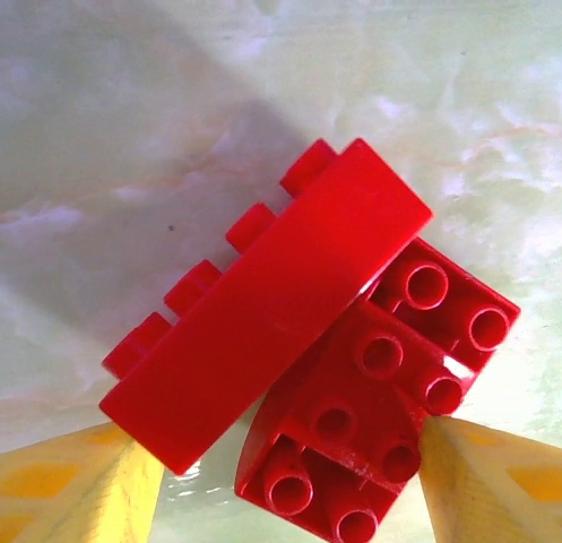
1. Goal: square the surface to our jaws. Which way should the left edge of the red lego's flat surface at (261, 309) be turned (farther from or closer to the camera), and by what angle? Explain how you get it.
Normal (right, down, forward): [0.03, 0.04, -1.00]
Line between the fingertips: [1.00, 0.01, -0.03]
Result: turn it farther from the camera by 3 deg
